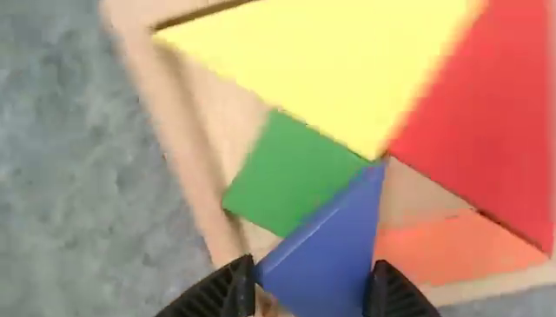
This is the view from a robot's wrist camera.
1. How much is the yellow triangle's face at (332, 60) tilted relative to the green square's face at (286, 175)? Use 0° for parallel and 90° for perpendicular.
1 deg
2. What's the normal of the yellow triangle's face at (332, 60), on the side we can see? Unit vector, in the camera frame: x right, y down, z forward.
(0.04, 0.31, -0.95)
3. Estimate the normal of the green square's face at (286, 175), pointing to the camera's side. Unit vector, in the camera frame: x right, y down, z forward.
(0.04, 0.32, -0.95)
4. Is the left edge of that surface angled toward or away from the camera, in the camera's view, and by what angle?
4 deg toward
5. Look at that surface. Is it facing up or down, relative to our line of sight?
Down
